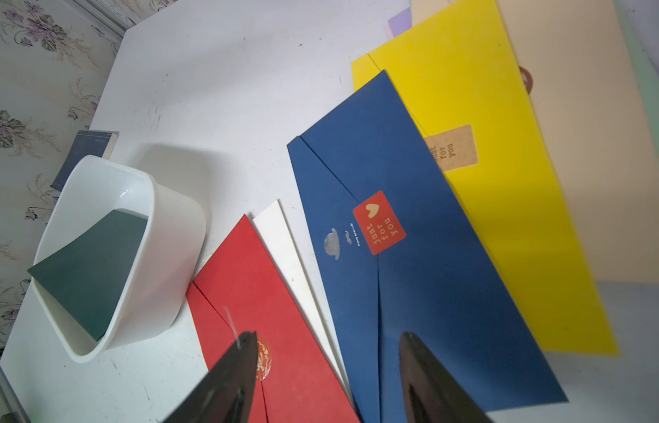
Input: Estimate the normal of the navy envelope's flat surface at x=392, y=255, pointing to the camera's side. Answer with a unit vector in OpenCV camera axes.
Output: (-0.45, -0.23, -0.86)
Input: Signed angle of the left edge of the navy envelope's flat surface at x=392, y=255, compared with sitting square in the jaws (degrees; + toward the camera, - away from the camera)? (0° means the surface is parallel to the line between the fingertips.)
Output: -28
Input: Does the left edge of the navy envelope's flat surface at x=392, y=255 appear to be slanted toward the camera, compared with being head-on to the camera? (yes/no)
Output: no
